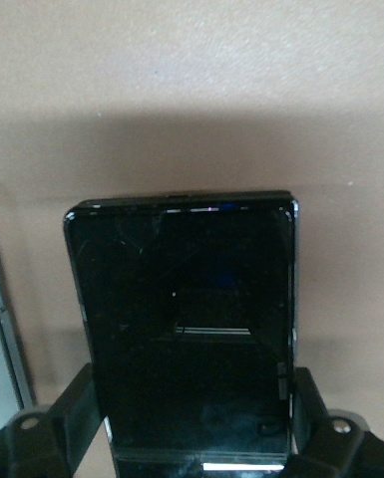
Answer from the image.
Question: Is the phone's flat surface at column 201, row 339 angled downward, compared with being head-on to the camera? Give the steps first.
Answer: Normal (right, down, forward): [-0.13, 0.30, -0.95]
Result: Yes

